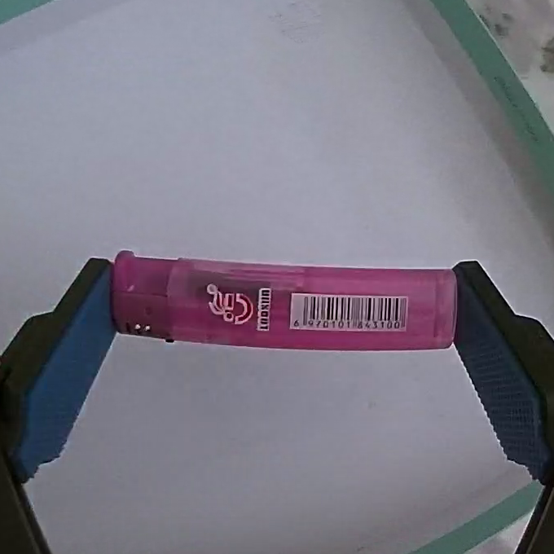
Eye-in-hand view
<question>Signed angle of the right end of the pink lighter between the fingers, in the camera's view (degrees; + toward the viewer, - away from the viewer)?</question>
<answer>7</answer>
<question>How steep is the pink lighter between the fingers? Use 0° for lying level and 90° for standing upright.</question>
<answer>8 degrees</answer>
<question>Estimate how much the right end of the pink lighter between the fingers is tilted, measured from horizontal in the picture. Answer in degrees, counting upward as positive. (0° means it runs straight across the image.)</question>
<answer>-2</answer>
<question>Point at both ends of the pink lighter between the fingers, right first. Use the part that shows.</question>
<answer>(456, 309) and (108, 295)</answer>
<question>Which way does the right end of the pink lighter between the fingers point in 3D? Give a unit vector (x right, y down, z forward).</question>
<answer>[0.99, 0.04, -0.11]</answer>
